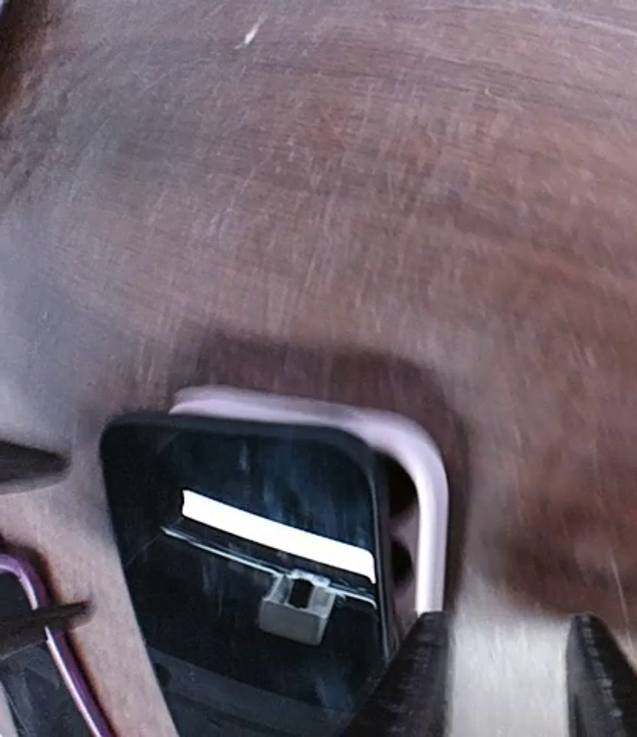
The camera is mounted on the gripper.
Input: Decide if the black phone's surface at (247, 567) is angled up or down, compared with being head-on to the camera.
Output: down
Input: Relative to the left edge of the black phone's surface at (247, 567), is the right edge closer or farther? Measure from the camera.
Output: closer
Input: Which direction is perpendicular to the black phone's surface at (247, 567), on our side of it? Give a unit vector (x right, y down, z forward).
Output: [-0.41, 0.14, -0.90]
